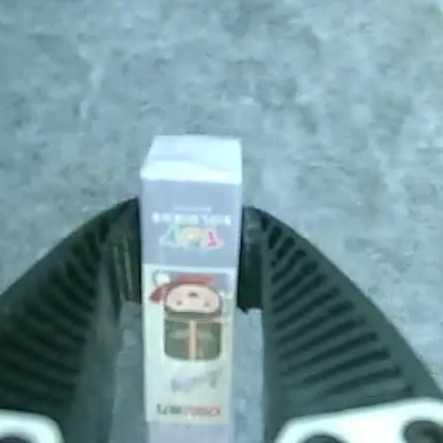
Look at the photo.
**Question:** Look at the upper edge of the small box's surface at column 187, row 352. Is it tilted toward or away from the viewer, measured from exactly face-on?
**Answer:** Toward the viewer

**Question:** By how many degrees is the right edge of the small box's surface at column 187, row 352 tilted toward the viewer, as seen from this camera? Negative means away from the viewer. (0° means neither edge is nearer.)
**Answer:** 3

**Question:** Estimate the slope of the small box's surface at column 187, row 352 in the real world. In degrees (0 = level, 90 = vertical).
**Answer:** 8 degrees

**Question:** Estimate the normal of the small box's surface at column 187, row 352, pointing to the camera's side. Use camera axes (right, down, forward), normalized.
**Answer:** x=0.01, y=0.46, z=-0.89

